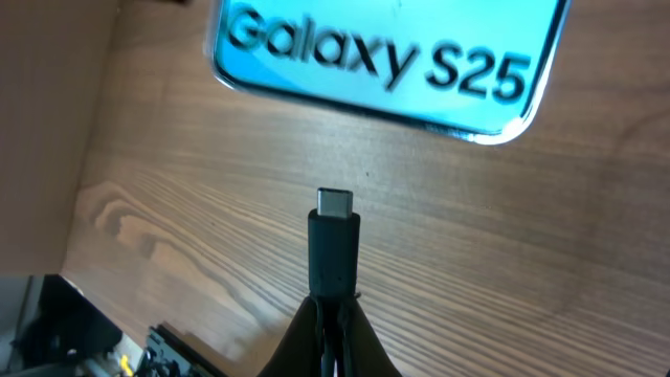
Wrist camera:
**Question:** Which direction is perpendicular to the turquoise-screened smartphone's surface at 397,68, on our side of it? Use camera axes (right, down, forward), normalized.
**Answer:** (-0.16, 0.12, -0.98)

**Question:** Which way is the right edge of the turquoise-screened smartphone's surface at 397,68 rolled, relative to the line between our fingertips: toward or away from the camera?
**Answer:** toward the camera

